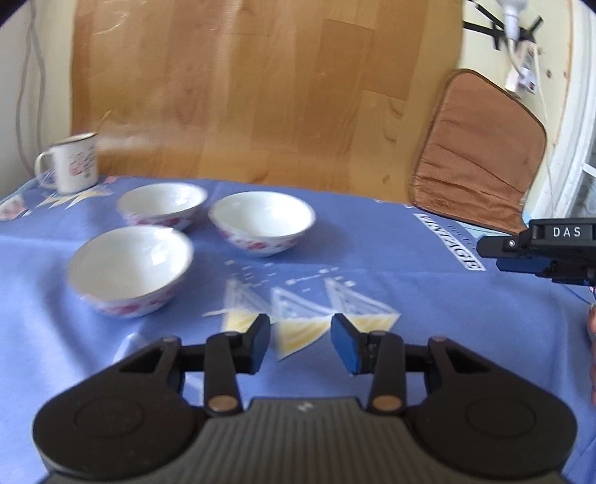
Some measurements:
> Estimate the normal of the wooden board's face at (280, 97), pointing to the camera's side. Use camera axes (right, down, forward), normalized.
(0.06, 0.52, -0.85)
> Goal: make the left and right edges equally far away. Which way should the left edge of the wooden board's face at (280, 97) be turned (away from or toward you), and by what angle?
0 deg
